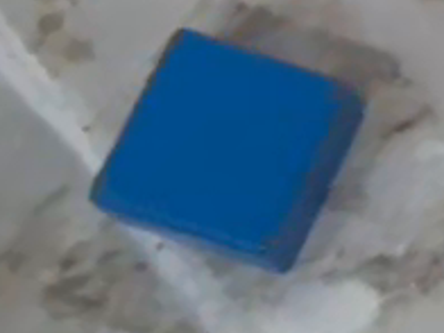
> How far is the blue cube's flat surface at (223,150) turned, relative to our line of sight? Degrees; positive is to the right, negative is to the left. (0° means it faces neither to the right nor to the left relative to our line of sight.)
-19
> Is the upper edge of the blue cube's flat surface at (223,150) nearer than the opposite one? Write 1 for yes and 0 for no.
0
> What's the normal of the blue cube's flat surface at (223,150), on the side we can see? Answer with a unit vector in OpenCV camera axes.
x=-0.31, y=-0.25, z=-0.92
